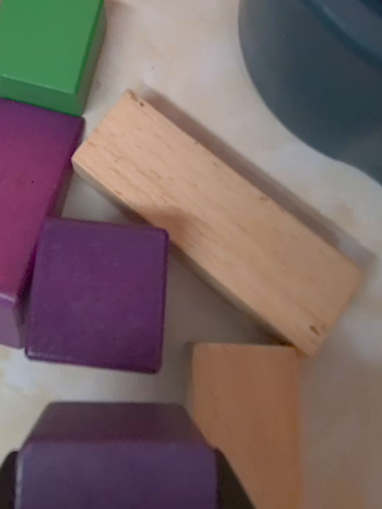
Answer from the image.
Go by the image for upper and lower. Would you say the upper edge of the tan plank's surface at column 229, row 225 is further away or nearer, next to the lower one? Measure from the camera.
further away
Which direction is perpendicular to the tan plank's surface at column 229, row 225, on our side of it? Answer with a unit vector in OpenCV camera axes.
[0.12, -0.16, -0.98]
